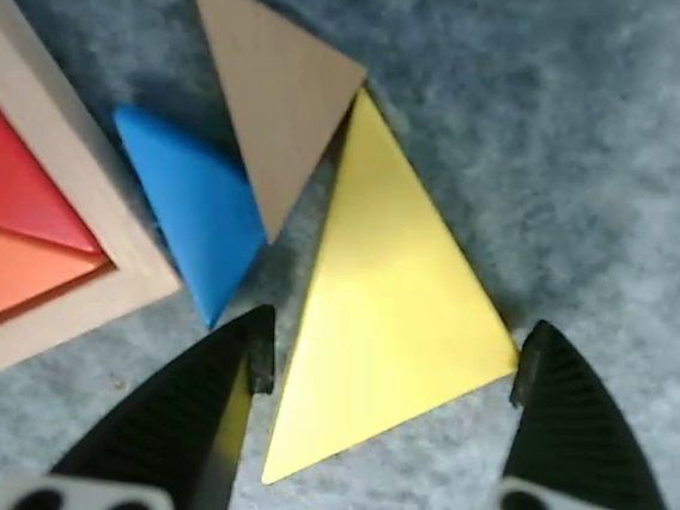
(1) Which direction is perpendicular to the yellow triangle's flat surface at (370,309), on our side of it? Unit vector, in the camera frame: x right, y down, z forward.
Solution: [0.07, 0.39, -0.92]
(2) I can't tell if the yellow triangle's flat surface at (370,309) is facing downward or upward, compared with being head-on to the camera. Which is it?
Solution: Down.
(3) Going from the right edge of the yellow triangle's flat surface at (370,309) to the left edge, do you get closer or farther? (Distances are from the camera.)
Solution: Closer.
